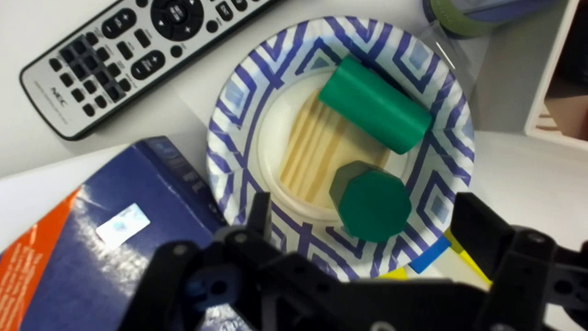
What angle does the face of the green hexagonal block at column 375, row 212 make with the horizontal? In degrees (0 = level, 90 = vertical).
3 degrees
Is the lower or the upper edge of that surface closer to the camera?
upper
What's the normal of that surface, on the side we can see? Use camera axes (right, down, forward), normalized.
x=0.02, y=0.13, z=-0.99
